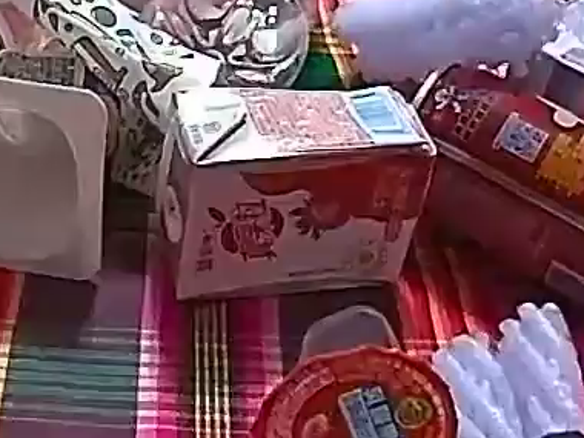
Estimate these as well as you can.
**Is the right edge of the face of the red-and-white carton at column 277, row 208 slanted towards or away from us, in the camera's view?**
Away

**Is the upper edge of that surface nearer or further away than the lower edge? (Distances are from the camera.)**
Nearer

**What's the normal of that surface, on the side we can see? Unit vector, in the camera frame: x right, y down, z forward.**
[0.32, 0.63, -0.71]

